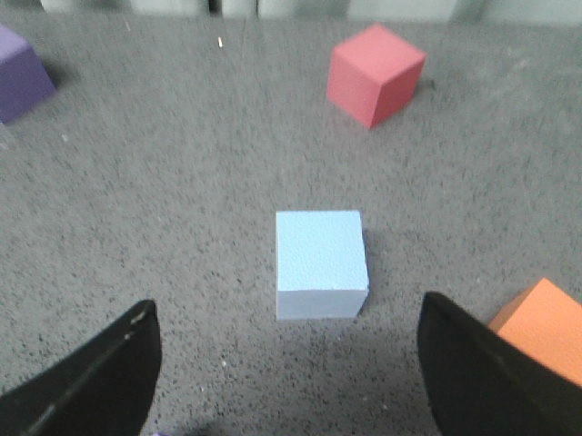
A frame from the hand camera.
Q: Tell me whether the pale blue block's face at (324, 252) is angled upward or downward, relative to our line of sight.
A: upward
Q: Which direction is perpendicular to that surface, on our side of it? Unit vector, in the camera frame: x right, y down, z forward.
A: (0.04, -0.52, -0.85)
